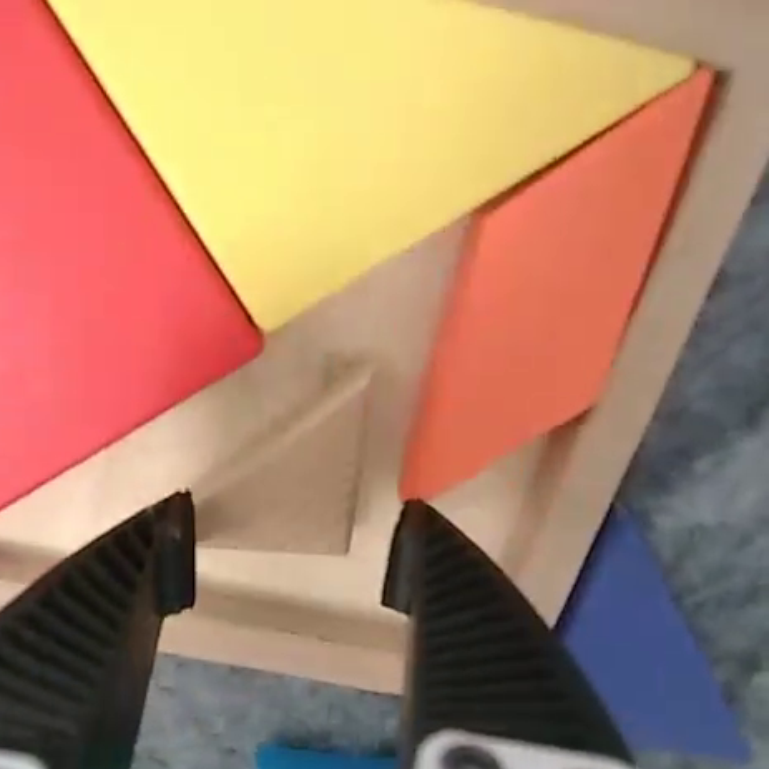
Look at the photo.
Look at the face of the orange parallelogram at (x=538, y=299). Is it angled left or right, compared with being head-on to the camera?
Right
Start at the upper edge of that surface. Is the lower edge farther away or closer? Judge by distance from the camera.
Farther away
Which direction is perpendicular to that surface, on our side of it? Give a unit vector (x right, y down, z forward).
(0.19, 0.36, -0.91)
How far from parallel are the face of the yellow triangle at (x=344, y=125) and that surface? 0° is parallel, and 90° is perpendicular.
1°
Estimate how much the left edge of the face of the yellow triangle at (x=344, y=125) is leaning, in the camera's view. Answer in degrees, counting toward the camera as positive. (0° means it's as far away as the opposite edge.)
8
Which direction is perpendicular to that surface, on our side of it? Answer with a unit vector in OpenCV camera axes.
(0.18, 0.38, -0.91)
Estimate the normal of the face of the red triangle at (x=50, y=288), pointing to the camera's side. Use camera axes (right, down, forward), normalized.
(0.14, 0.35, -0.93)
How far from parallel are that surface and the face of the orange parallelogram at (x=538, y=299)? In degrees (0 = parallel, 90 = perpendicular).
3°
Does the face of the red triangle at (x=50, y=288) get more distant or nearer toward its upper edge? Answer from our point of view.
Nearer
